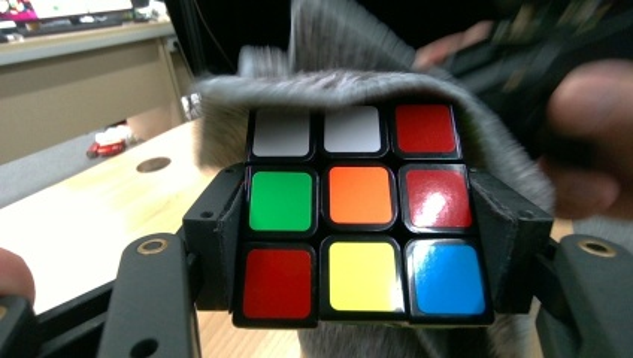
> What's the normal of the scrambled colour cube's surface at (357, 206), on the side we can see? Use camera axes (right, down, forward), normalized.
(-0.06, -0.39, -0.92)
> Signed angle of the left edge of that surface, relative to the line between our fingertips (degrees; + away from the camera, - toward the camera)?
3
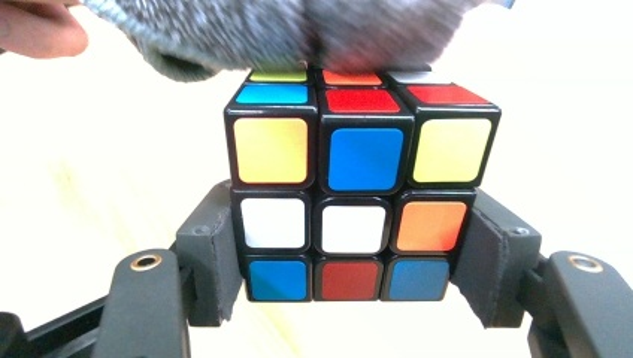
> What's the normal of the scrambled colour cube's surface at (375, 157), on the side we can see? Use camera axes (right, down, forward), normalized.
(0.01, 0.46, -0.89)
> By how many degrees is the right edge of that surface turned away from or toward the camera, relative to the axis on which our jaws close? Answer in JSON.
{"direction": "none", "degrees": 0}
